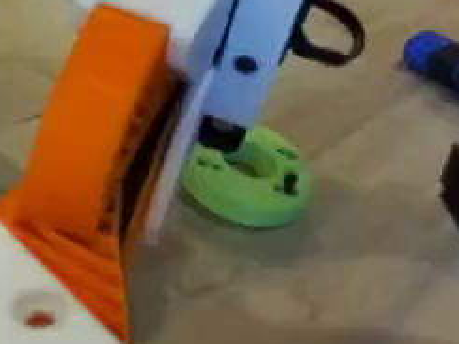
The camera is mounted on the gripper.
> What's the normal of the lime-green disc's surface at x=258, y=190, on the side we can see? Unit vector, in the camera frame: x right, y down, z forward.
(0.33, -0.73, -0.60)
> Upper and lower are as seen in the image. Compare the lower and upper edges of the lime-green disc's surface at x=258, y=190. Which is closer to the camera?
lower
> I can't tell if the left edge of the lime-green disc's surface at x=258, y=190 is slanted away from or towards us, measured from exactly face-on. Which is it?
towards
